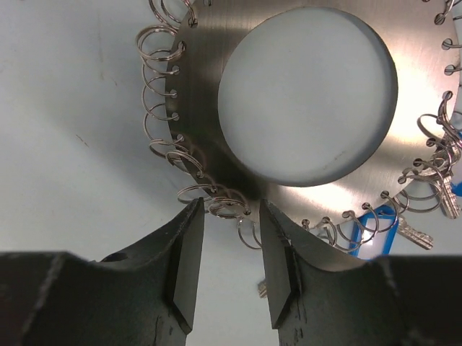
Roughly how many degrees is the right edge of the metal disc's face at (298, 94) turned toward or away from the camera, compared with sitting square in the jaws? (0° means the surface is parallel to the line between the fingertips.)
4 degrees toward the camera.
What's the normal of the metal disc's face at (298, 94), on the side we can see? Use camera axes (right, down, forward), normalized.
[-0.09, 0.31, -0.95]
